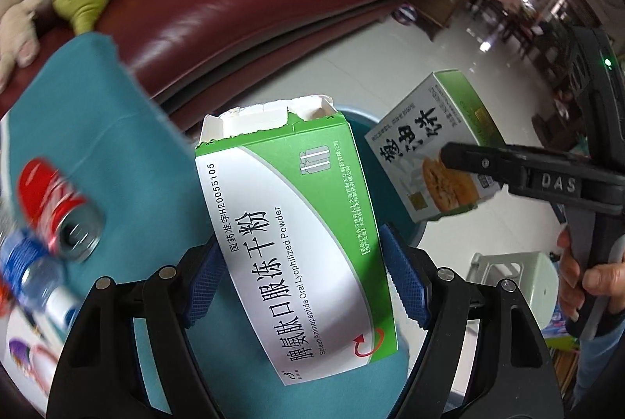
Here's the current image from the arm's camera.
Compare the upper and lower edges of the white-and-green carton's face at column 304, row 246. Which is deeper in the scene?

The lower edge.

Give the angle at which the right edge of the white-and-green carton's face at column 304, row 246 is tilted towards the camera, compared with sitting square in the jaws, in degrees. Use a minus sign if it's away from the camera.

-8

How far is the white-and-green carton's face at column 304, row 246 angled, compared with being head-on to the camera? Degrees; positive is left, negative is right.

-9

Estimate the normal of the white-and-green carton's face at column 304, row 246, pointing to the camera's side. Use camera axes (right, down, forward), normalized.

[0.18, 0.10, -0.98]

